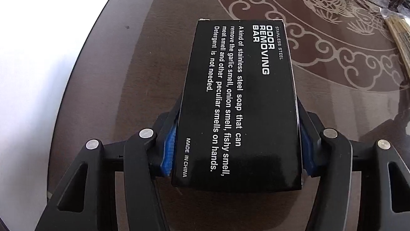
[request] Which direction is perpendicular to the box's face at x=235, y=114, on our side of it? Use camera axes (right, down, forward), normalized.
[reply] [-0.14, -0.30, -0.95]
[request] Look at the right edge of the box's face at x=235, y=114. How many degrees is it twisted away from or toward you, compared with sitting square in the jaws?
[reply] Toward me by 1°
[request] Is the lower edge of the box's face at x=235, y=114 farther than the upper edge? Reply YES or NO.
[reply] NO
